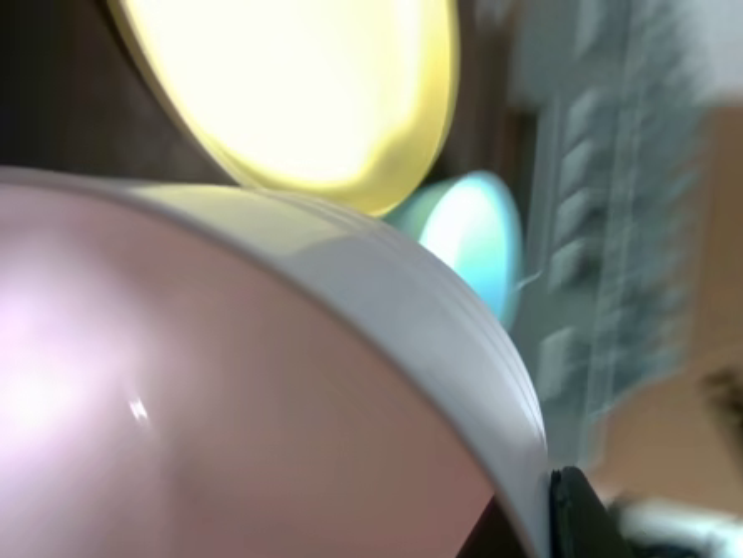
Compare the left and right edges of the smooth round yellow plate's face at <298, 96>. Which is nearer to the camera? left
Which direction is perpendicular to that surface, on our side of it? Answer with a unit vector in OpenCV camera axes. x=0.77, y=0.07, z=-0.63
